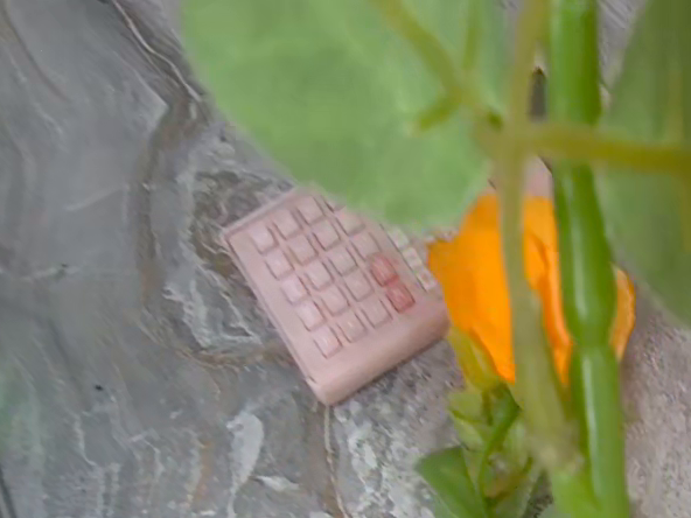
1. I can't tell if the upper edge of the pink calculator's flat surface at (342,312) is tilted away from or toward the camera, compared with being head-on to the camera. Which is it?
Away from the camera.
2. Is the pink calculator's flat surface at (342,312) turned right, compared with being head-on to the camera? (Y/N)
N
